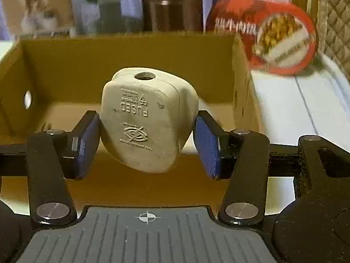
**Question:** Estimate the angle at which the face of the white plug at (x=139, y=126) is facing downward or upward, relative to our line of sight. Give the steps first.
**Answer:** Normal (right, down, forward): [-0.31, 0.47, -0.82]
Result: down by 30°

